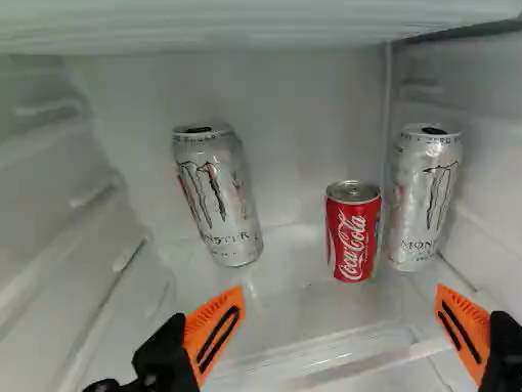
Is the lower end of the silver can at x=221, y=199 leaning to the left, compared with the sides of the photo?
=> no
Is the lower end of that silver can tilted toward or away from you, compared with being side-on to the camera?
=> away from me
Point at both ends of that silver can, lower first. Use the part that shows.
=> x=239, y=265 and x=201, y=123
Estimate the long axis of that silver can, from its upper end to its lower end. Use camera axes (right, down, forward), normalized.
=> x=0.13, y=0.92, z=0.37
